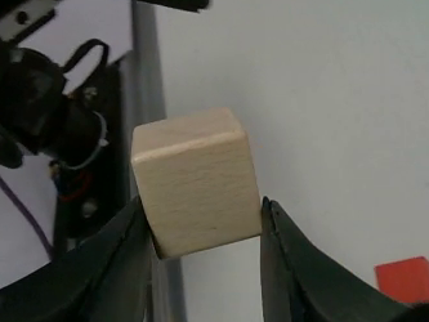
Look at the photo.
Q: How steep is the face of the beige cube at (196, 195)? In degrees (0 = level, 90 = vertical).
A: 64°.
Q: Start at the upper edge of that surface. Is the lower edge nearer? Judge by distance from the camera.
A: No.
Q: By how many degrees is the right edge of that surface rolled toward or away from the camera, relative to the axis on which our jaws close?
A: Away from the camera by 9°.
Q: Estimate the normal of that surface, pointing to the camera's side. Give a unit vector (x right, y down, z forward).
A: x=0.12, y=0.38, z=-0.92
